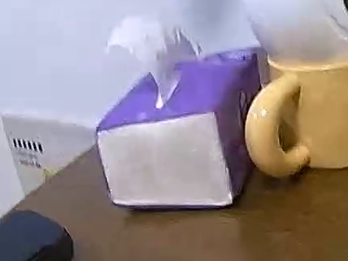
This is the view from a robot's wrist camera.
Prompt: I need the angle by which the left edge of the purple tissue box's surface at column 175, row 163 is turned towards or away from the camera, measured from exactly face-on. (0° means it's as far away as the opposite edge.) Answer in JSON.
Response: {"direction": "away", "degrees": 21}

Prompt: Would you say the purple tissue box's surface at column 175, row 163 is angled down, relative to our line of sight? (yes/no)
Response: yes

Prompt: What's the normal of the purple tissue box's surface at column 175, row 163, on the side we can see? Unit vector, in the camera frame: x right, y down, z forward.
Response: (-0.34, 0.40, -0.85)

